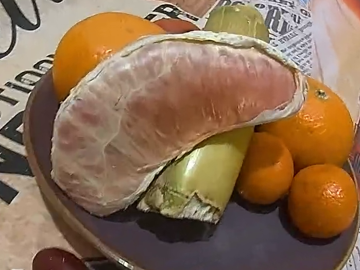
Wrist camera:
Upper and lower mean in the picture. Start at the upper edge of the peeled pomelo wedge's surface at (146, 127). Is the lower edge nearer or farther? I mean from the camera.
Farther.
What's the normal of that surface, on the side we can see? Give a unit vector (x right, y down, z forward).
(0.17, 0.19, -0.97)
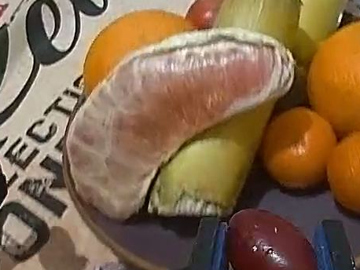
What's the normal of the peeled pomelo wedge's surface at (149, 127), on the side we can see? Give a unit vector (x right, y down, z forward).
(-0.23, 0.29, -0.93)
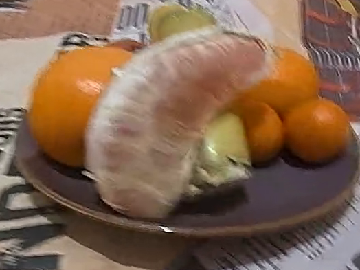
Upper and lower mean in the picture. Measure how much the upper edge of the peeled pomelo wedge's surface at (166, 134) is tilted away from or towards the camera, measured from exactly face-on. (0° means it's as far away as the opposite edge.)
3° away.
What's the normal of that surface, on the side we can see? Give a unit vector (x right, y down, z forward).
(0.46, -0.04, -0.89)
